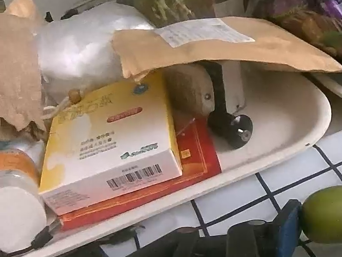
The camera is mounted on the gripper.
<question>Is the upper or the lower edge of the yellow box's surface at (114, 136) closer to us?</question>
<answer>lower</answer>
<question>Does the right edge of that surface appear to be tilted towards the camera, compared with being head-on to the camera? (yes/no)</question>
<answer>yes</answer>
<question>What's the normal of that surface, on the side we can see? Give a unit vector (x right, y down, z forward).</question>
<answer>[-0.27, -0.69, -0.67]</answer>
